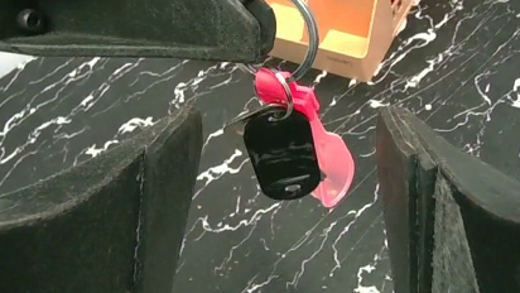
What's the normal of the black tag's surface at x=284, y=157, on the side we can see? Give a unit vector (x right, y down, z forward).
(-0.09, 0.50, -0.86)
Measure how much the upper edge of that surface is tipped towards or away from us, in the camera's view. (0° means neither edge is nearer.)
31 degrees towards.
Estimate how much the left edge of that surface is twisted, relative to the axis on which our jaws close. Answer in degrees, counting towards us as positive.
-1
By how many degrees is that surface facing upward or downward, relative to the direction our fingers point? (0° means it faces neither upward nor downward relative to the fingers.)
31 degrees up.
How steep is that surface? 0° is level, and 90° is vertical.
63 degrees.
